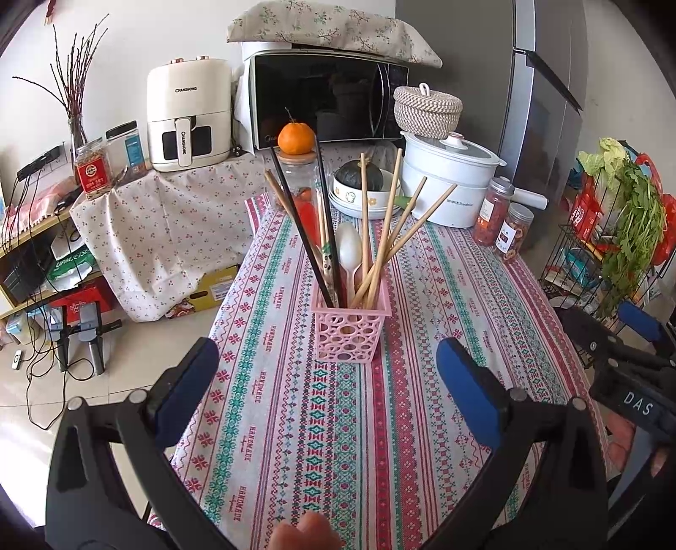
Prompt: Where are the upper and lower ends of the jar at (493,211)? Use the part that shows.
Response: (505,177) and (480,245)

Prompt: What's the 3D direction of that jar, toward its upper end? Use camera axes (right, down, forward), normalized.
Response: [0.08, -0.75, -0.66]

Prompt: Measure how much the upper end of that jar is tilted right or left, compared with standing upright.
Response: right by 1 degree

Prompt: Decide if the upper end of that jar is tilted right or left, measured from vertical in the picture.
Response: right

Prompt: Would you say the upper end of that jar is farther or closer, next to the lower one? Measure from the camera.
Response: closer

